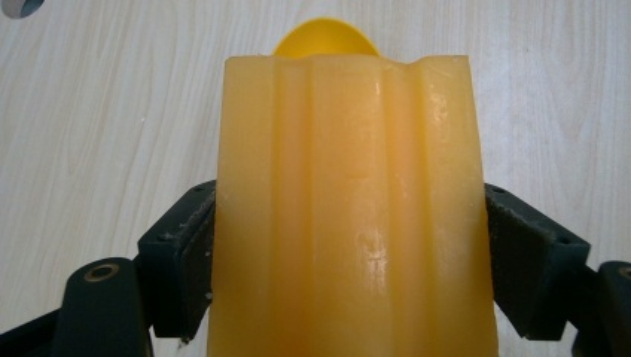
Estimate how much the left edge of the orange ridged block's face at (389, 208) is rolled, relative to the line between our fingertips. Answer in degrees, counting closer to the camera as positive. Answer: 3
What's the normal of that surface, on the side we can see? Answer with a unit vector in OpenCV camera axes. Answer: (0.05, -0.15, -0.99)
